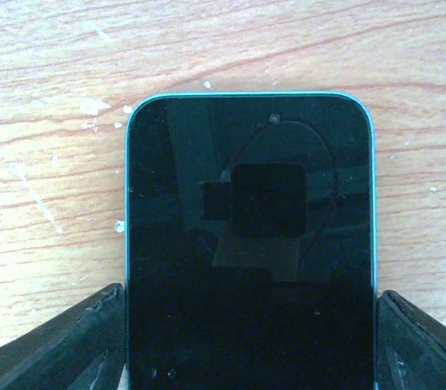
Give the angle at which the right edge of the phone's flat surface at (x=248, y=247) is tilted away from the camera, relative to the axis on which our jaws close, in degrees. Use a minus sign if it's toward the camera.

1

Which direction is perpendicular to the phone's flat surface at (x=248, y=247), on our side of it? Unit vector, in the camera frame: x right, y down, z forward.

(-0.08, -0.03, -1.00)

